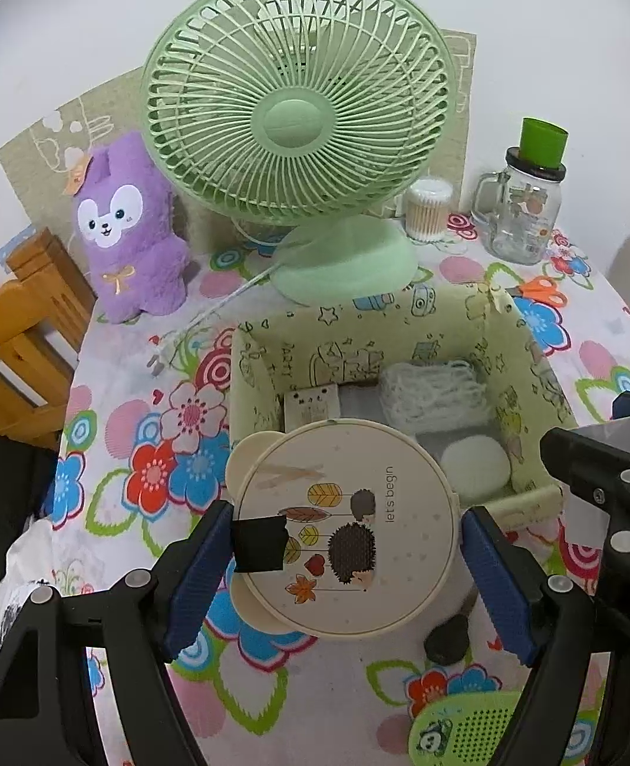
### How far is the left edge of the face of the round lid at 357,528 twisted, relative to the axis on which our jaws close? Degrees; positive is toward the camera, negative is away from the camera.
-1

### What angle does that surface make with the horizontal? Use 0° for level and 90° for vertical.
12°

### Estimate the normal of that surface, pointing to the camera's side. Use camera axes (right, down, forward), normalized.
(-0.08, -0.39, -0.92)

